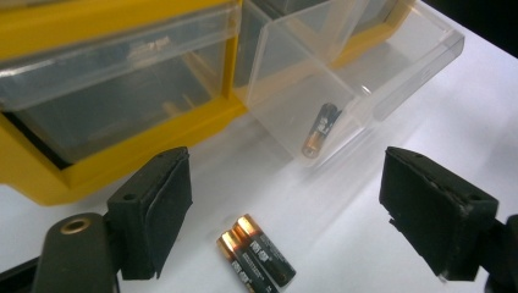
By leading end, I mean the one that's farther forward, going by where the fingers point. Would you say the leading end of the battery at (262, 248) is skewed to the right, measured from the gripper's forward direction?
no
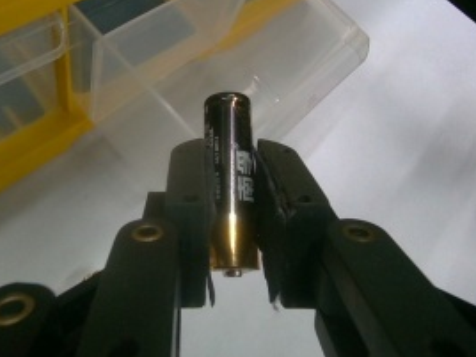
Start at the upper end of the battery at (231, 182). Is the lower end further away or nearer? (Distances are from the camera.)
nearer
